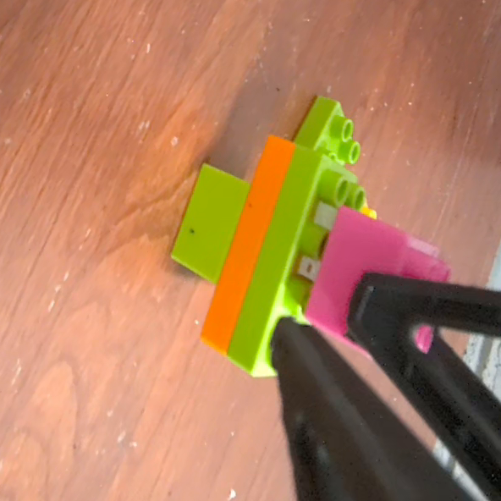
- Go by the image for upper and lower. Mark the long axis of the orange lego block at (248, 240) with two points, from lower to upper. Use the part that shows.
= (212, 349) and (282, 138)
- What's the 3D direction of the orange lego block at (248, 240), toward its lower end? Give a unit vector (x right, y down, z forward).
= (-0.37, 0.92, 0.13)
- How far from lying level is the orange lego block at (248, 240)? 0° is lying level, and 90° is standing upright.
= 1°.
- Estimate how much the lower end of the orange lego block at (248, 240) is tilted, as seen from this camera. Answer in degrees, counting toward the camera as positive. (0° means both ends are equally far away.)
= -7
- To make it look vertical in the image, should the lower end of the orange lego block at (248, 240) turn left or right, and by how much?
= Turn it 18° right.
